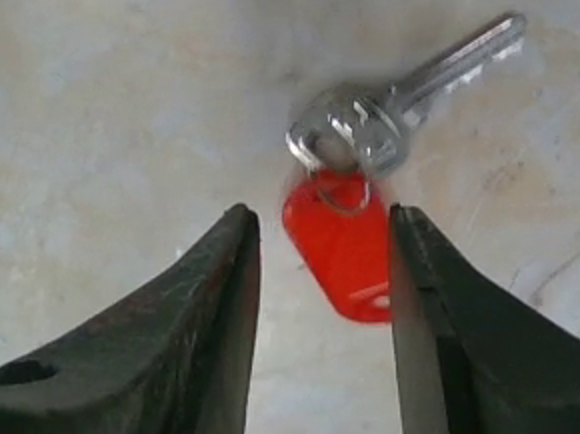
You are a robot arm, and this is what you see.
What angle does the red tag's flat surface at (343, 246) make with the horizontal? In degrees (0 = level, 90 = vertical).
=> 4 degrees
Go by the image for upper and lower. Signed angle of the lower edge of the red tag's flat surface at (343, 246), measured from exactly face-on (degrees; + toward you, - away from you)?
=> -38
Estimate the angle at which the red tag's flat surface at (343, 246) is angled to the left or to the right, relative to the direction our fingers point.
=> 2 degrees right
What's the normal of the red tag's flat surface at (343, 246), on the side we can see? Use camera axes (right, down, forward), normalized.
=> [-0.02, 0.59, -0.81]
